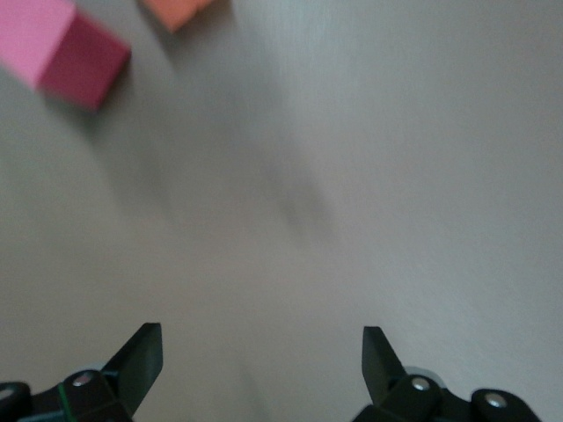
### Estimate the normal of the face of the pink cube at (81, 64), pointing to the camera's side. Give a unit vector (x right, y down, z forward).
(0.79, 0.60, -0.15)

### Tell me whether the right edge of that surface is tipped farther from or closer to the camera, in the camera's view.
farther

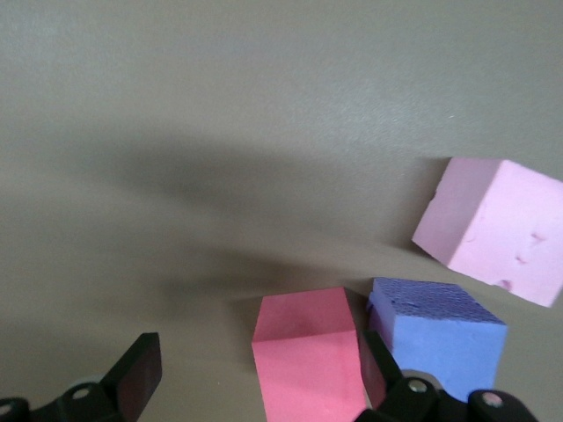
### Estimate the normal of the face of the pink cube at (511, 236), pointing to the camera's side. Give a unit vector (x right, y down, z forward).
(-0.05, 0.17, -0.98)

